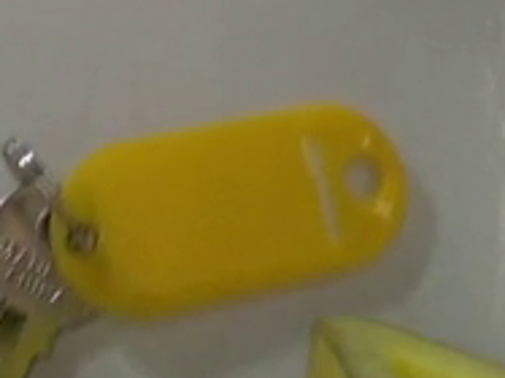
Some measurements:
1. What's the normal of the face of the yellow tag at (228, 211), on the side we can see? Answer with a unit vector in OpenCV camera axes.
[0.32, -0.11, -0.94]
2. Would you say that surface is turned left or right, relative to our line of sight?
right
